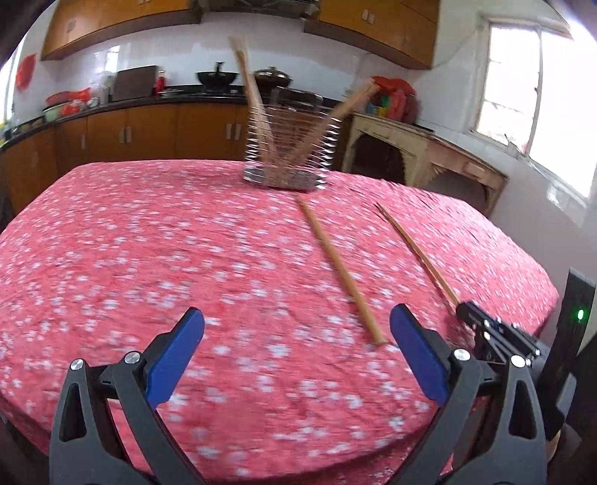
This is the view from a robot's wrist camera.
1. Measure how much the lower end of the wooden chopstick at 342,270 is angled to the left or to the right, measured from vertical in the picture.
right by 30°
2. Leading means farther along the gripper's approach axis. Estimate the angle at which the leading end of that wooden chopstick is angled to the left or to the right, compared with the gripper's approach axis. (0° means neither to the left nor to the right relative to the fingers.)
left by 15°
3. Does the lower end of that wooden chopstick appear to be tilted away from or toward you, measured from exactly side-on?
toward
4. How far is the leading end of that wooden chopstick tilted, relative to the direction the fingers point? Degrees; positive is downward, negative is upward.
-22
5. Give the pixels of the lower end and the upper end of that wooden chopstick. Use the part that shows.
383,345 and 298,196
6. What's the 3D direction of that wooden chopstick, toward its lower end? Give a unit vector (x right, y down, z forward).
x=0.25, y=0.59, z=-0.77
